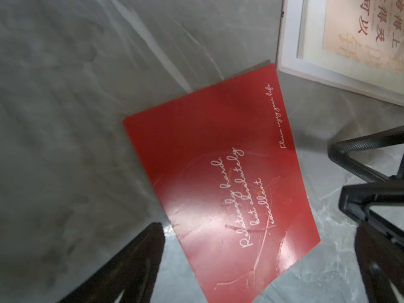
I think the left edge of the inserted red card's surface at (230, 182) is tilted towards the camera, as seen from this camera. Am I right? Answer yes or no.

yes

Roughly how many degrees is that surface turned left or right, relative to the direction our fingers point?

33 degrees right

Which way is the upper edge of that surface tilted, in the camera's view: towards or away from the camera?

towards the camera

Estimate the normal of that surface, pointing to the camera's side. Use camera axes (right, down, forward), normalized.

[0.27, 0.20, -0.94]

